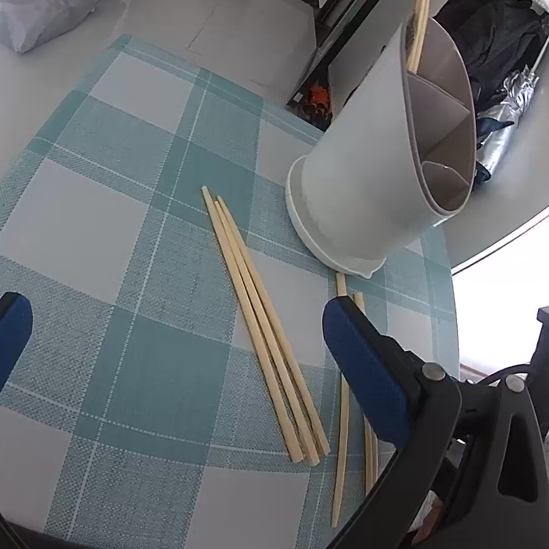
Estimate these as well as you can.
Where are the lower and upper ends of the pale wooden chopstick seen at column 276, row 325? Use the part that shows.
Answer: column 328, row 454 and column 219, row 196
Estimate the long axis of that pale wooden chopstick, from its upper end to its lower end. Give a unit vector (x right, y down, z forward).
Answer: [0.42, 0.90, -0.13]
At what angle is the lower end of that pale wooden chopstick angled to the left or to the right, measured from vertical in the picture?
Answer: Right by 23°.
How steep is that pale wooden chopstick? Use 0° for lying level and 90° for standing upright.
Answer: 1°.
